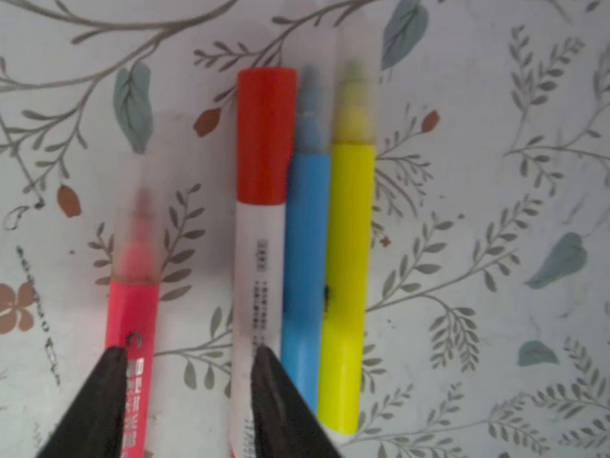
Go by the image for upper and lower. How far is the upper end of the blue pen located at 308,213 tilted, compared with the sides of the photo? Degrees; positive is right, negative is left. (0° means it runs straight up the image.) 3
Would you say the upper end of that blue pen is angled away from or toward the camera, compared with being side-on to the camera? Toward.
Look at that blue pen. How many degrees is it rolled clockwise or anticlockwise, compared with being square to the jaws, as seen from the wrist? 2° clockwise.
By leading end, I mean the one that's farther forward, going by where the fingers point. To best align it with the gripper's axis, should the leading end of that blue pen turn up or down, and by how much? Turn it 68° down.
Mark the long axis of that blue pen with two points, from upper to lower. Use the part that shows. 317,35 and 297,406
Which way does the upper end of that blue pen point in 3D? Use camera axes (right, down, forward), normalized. [0.08, -0.97, -0.22]
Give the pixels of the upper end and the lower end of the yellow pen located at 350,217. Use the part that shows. 362,18 and 337,432
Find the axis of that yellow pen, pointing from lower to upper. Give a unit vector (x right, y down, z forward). [0.07, -0.97, -0.22]
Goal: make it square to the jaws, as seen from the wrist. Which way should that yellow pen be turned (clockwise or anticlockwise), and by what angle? Turn it 1° anticlockwise.
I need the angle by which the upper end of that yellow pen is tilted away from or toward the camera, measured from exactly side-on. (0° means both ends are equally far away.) 13° toward.
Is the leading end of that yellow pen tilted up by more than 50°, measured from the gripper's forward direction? Yes.
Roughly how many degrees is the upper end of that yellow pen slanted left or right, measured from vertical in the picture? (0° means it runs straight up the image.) 3° right.
